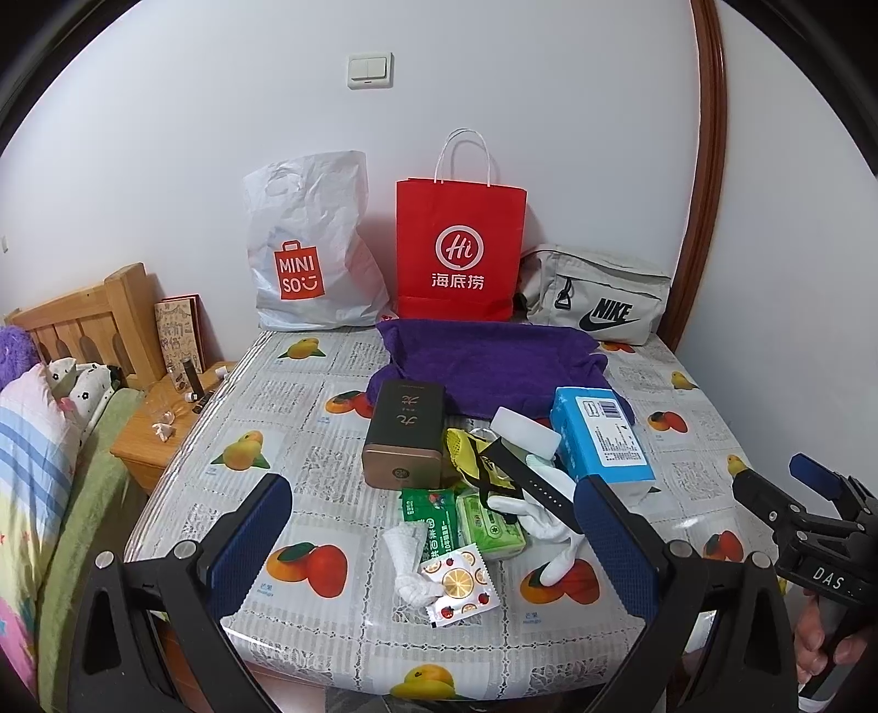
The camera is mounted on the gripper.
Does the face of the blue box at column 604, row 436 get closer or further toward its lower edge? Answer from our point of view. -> Closer.
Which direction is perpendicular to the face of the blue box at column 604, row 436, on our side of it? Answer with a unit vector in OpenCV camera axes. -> (0.05, -0.82, -0.56)
